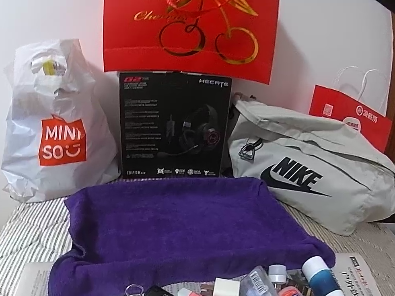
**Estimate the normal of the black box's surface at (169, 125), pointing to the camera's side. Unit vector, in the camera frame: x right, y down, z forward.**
(0.17, 0.32, -0.93)

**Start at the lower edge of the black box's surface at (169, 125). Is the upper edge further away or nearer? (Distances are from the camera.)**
nearer

